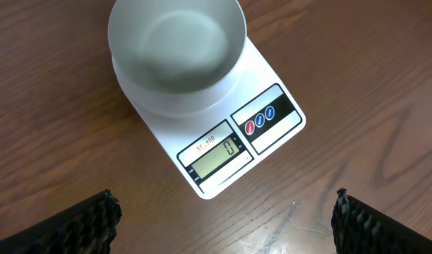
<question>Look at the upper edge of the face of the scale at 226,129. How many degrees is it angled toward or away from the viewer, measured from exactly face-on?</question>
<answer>away by 3°</answer>
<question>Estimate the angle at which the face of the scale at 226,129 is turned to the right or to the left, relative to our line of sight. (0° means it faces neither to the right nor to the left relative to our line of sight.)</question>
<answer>right by 7°</answer>
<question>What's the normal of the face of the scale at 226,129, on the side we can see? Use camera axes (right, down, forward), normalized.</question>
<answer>[0.08, -0.05, -1.00]</answer>
